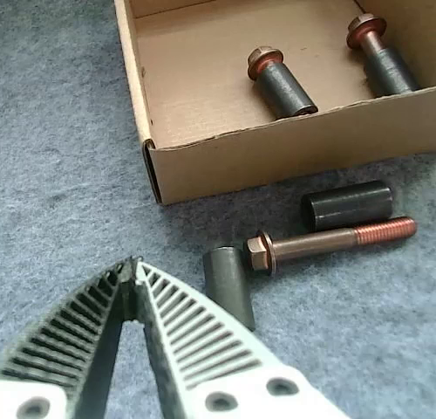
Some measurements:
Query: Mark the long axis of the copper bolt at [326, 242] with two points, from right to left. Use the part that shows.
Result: [416, 225] and [247, 257]
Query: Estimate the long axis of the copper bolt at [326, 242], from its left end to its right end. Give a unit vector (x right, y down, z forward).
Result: (0.96, -0.18, 0.20)
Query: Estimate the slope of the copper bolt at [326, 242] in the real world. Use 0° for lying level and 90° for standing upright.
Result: 7°.
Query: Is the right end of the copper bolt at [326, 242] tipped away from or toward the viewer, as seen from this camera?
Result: Away from the viewer.
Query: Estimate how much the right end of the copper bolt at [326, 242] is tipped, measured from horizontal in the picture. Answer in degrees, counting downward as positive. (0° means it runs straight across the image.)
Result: -11
